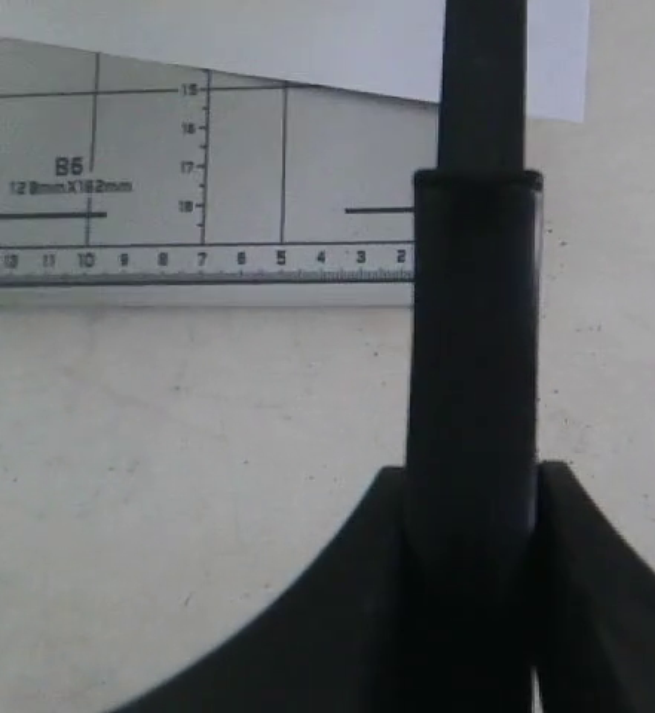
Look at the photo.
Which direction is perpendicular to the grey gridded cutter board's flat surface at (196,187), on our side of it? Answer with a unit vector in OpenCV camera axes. x=-0.29, y=-0.04, z=-0.96
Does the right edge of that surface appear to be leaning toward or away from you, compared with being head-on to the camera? Toward.
